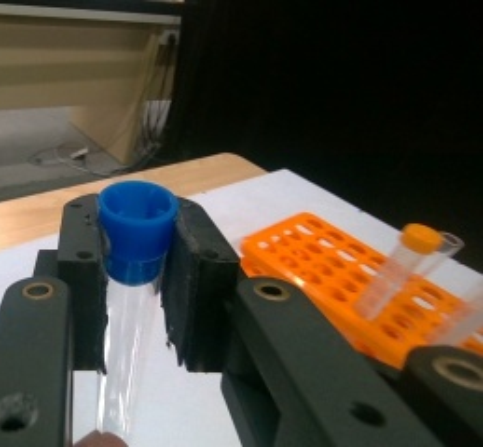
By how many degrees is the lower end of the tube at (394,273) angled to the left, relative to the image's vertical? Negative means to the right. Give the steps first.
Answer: Ends: lower (361,315); upper (429,228)
Result: 38
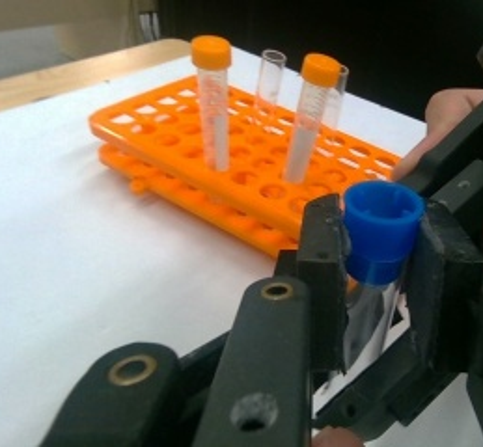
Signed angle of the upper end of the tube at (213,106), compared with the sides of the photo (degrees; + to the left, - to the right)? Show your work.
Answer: Ends: upper (210,36); lower (217,170)
Result: 3
